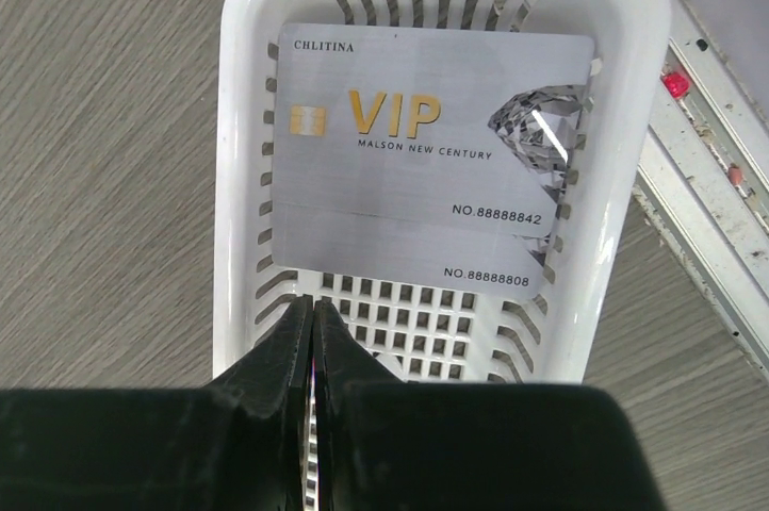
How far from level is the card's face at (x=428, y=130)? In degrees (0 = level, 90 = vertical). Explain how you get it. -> Normal (right, down, forward): [-0.14, 0.32, -0.94]
Up: [-0.10, 0.26, -0.96]
Result: 4 degrees
